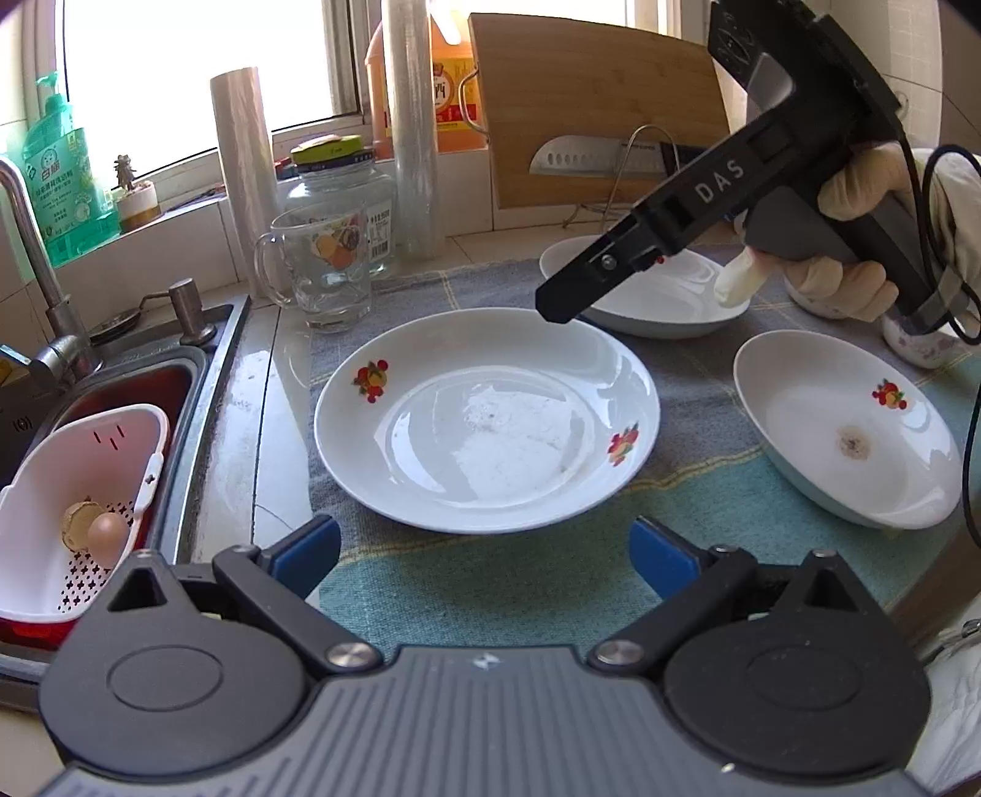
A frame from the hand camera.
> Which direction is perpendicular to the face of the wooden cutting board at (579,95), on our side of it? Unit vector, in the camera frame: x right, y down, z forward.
[0.26, 0.23, -0.94]
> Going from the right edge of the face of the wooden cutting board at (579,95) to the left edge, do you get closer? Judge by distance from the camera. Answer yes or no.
yes
